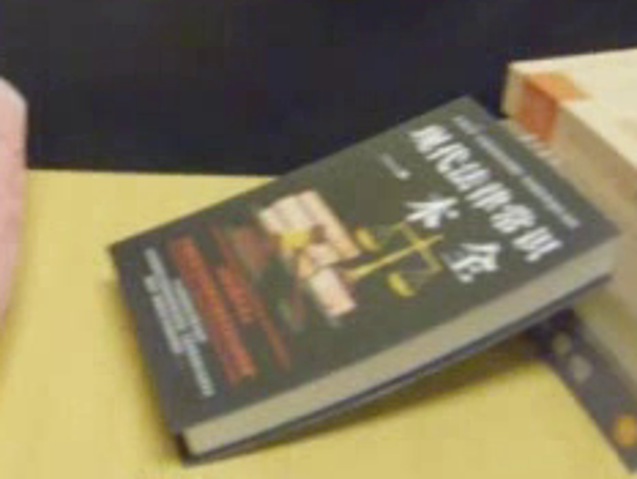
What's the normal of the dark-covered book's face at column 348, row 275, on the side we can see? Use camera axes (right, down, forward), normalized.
[-0.14, -0.69, -0.71]
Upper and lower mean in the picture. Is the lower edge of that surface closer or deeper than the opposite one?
Closer
